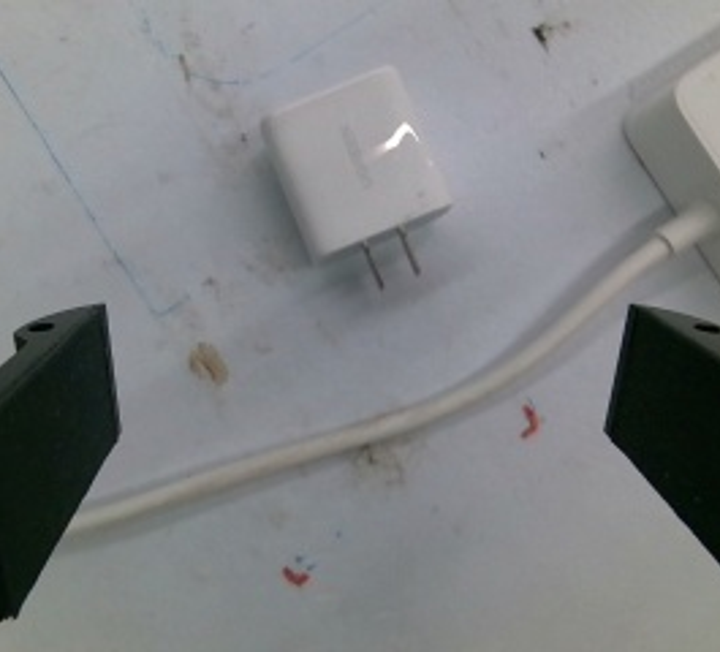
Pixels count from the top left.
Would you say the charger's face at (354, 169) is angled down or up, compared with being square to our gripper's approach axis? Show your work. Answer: Normal (right, down, forward): x=0.05, y=-0.04, z=-1.00
Fingers: x=-0.08, y=-0.30, z=0.95
Result: up
